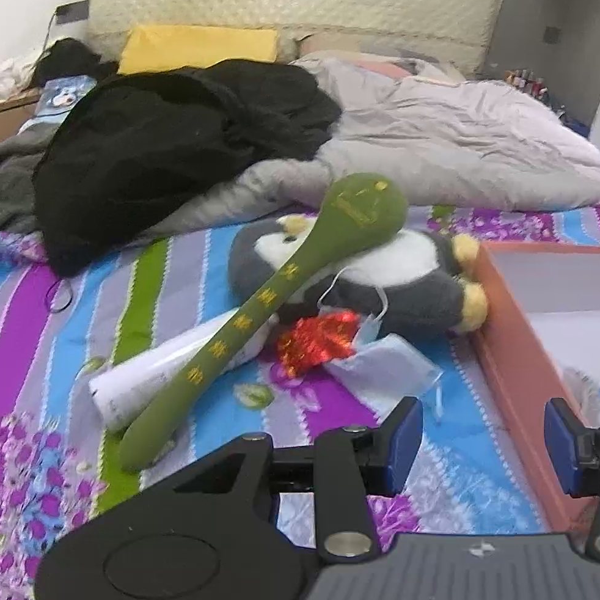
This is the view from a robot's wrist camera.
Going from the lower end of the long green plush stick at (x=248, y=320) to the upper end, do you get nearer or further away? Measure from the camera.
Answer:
Further away
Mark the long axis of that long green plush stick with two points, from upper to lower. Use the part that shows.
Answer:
(x=393, y=183) and (x=122, y=468)
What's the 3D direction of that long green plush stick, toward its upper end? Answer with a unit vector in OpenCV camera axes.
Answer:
x=0.68, y=-0.67, z=0.30
